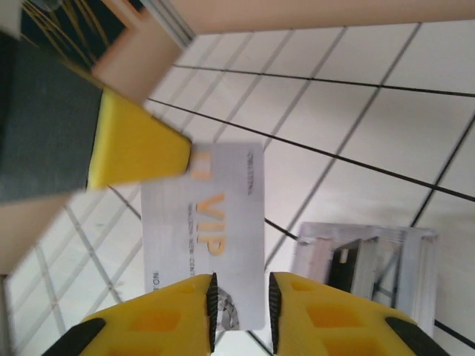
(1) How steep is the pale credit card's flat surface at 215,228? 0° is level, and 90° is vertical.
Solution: 50 deg.
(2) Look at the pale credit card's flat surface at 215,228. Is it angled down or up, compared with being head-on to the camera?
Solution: Down.
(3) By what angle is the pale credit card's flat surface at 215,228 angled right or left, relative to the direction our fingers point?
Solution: 2 deg right.
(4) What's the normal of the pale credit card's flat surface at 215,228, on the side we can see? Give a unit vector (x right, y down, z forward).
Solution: x=0.02, y=0.08, z=-1.00
